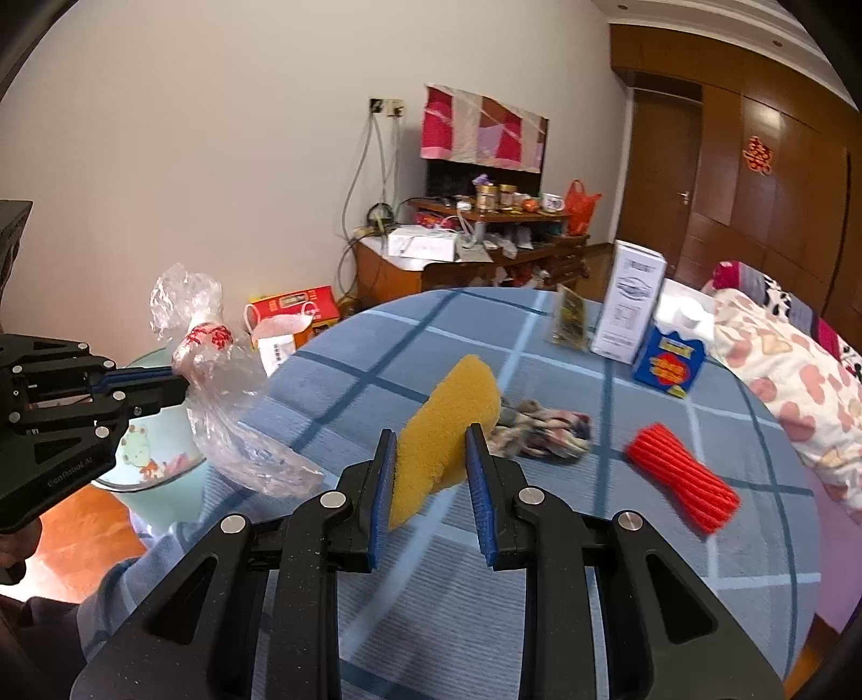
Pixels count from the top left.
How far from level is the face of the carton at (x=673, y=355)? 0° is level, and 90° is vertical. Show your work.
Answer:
Normal (right, down, forward): (-0.51, 0.41, -0.76)
Up: (0.06, -0.82, -0.56)
Result: 87°
